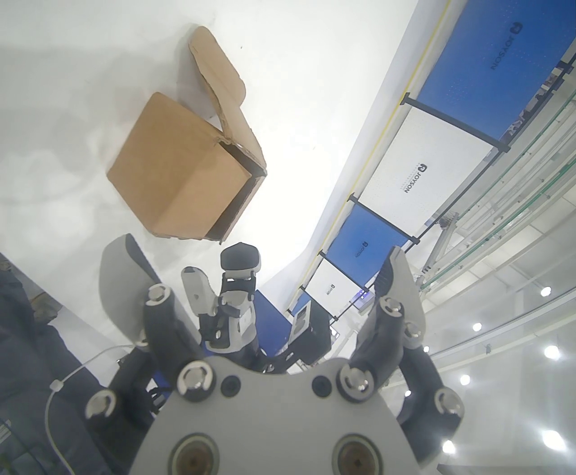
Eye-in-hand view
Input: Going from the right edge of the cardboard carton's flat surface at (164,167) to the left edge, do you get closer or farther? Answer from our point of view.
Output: farther
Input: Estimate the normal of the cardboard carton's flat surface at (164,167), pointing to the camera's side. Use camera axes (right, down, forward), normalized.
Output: [-0.29, -0.06, -0.96]
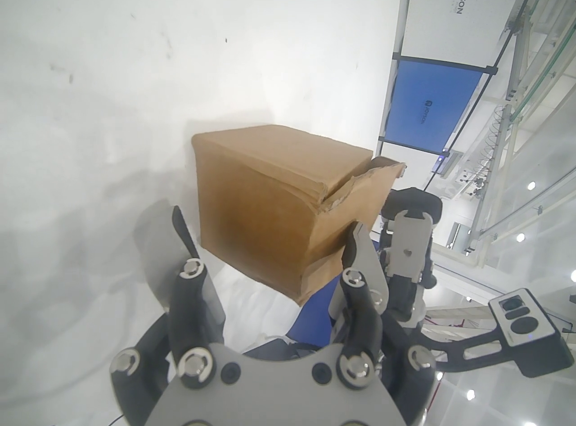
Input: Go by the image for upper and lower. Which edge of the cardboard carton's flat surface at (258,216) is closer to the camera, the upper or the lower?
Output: upper
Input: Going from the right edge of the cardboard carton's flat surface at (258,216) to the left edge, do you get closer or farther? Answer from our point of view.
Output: farther
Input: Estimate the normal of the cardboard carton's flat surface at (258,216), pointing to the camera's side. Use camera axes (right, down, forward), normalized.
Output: [-0.48, 0.33, -0.81]
